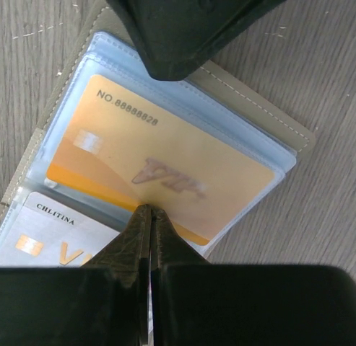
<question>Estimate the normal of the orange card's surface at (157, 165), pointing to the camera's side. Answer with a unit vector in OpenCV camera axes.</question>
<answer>x=0.10, y=0.49, z=-0.87</answer>
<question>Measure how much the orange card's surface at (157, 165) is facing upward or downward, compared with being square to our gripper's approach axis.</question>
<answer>20 deg up</answer>
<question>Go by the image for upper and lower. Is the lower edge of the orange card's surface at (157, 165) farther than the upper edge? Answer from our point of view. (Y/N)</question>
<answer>Y</answer>
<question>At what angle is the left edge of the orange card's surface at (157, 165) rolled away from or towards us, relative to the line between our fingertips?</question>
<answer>2 deg towards</answer>
